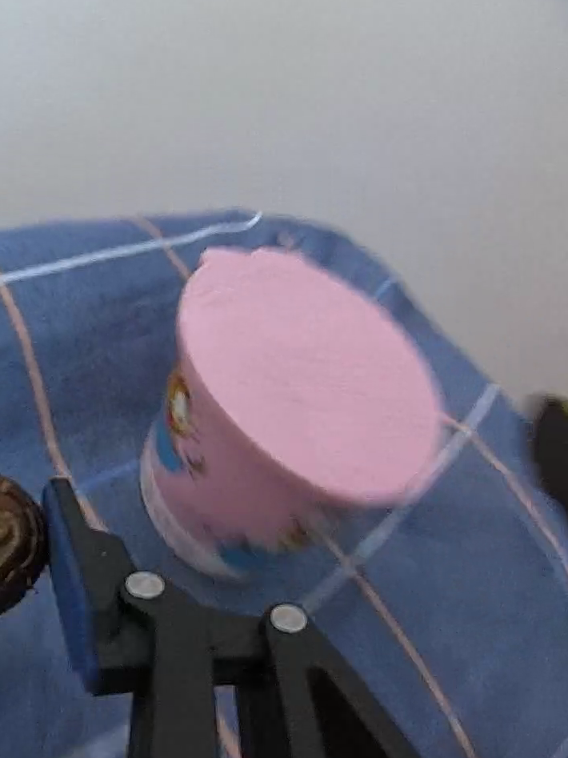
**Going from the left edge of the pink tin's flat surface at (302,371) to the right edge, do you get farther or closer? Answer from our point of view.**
farther

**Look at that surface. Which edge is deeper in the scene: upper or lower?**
upper

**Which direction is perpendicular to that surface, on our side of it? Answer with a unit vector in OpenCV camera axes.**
[0.45, -0.63, -0.63]

